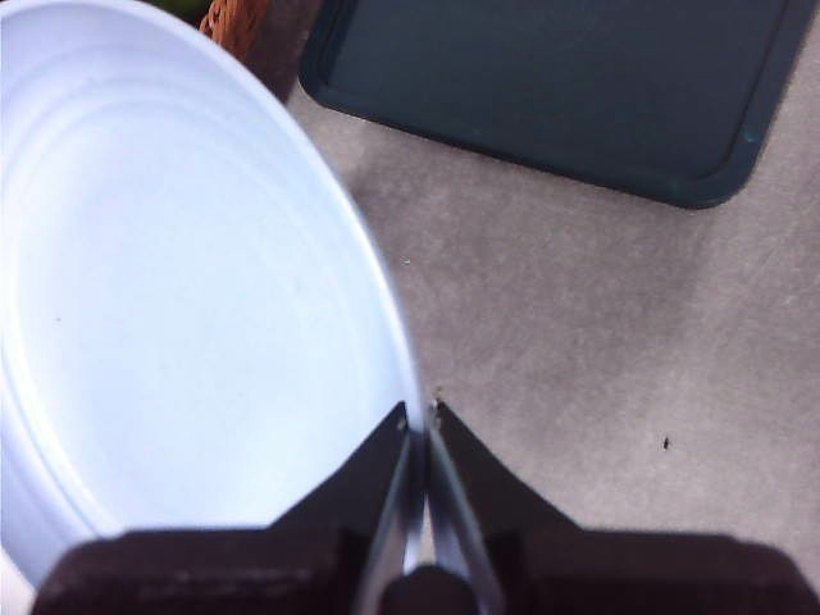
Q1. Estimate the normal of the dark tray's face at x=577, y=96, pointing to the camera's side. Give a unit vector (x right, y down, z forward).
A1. [-0.31, -0.16, -0.94]

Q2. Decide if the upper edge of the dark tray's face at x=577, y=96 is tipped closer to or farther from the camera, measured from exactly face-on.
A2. Farther.

